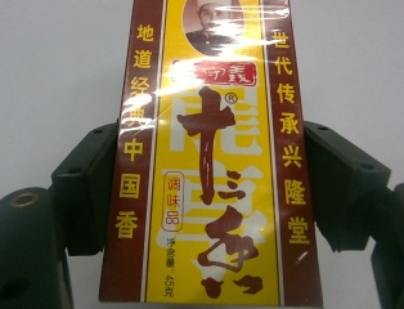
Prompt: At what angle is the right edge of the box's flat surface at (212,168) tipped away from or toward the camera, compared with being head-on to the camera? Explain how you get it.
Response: Normal (right, down, forward): (0.06, -0.32, -0.95)
Result: away from the camera by 6 degrees

